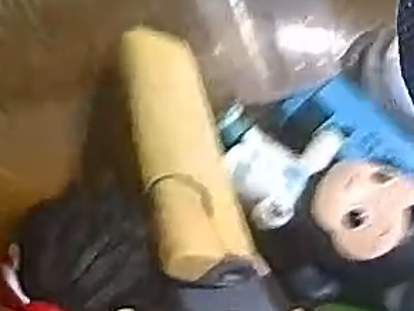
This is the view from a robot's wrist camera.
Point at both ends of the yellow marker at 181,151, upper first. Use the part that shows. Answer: 151,23 and 211,277
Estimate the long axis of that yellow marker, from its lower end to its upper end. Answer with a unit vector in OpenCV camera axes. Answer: x=-0.18, y=-0.69, z=0.70
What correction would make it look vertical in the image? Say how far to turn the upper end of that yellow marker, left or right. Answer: Turn it 13° right
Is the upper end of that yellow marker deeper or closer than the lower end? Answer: Deeper
